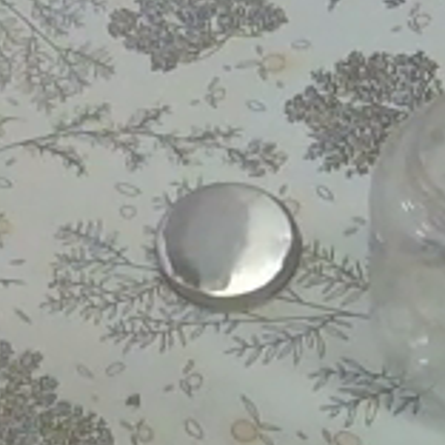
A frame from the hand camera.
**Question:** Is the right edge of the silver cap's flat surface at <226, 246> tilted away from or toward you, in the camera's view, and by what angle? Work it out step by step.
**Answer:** Normal (right, down, forward): x=-0.18, y=-0.49, z=-0.86
Result: 11° toward me.

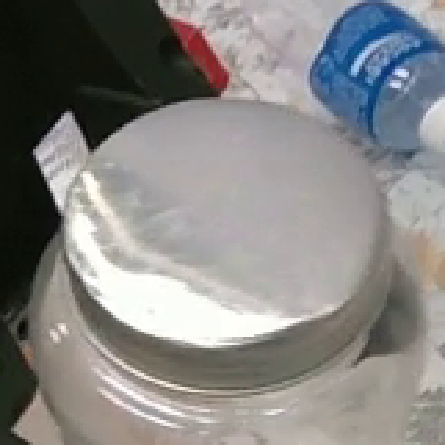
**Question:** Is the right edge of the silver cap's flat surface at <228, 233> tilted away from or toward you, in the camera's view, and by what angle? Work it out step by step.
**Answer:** Normal (right, down, forward): x=-0.03, y=-0.61, z=-0.79
Result: 2° toward me.

